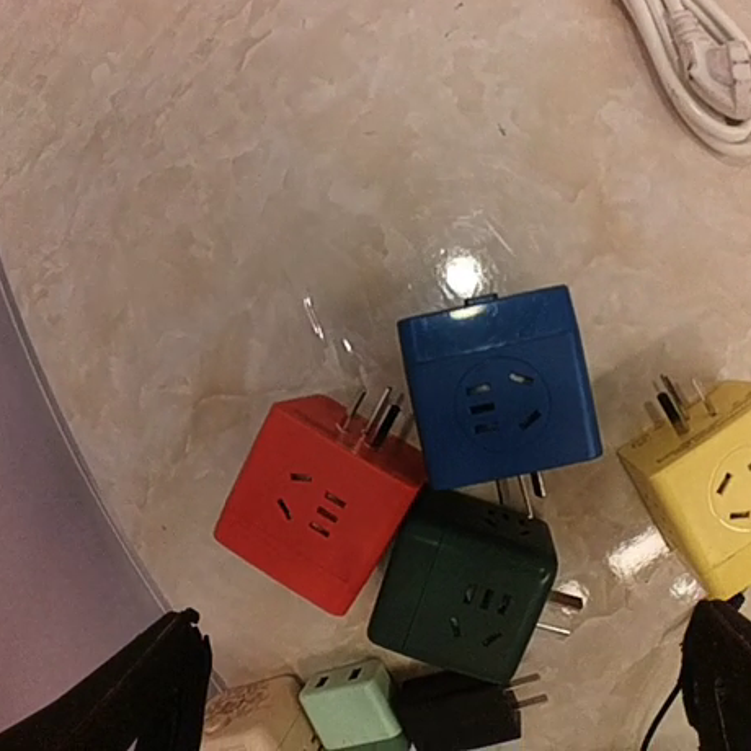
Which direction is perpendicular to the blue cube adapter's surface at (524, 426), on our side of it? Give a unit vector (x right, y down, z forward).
(-0.22, 0.03, -0.98)

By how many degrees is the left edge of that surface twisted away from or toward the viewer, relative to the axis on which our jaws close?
away from the viewer by 6 deg

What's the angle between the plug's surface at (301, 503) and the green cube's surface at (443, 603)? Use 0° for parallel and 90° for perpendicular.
2 deg

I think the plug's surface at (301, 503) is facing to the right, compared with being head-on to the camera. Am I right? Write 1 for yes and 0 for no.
0

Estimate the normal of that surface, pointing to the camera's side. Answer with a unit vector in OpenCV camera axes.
(-0.23, 0.02, -0.97)

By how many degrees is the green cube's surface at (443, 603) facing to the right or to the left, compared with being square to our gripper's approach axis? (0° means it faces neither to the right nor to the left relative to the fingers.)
to the left by 7 deg

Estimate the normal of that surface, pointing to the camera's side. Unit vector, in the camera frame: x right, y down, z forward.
(-0.22, 0.05, -0.97)

